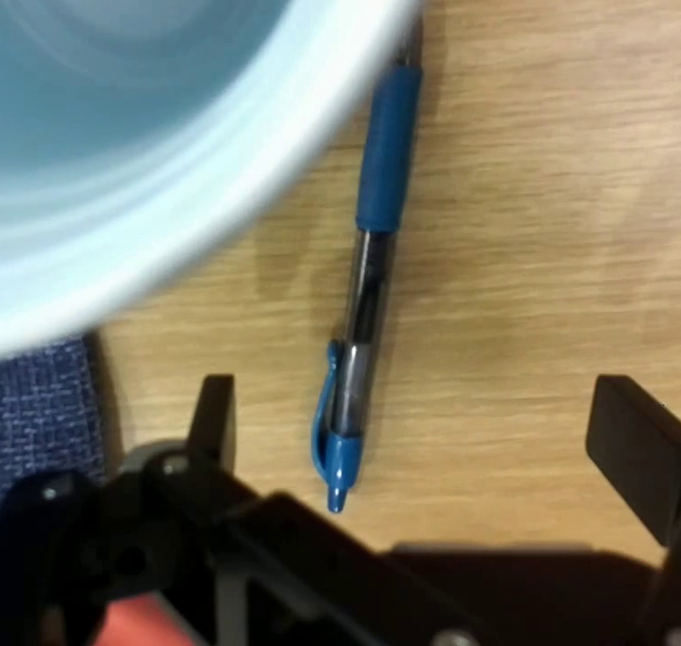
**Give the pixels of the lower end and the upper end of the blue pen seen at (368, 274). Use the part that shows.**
(327, 511) and (412, 20)

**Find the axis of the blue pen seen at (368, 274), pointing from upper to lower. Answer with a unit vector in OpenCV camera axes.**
[-0.14, 0.91, 0.39]

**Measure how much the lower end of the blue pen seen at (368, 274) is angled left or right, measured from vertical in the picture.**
left by 10 deg

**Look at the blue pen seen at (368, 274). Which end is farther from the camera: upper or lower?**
lower

